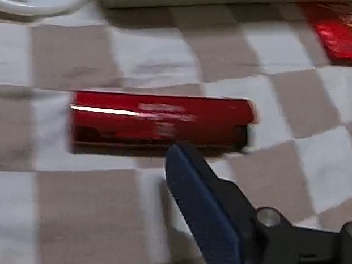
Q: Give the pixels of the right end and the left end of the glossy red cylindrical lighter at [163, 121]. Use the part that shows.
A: [255, 123] and [70, 117]
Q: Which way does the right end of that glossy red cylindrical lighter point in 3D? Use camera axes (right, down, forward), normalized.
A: (0.94, 0.04, 0.34)
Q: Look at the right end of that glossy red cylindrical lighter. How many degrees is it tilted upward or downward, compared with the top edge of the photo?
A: down by 2 deg
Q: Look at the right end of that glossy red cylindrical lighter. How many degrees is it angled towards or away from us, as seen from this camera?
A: away by 19 deg
